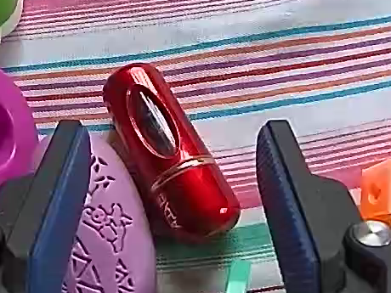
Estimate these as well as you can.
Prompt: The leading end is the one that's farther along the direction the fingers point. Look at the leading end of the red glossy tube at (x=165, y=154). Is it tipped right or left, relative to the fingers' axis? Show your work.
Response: Ends: upper (x=122, y=67); lower (x=209, y=240)
Axis, lower to upper (right, down, forward): x=-0.45, y=-0.84, z=0.31
Fingers: x=-0.04, y=-0.52, z=0.85
Result: Left

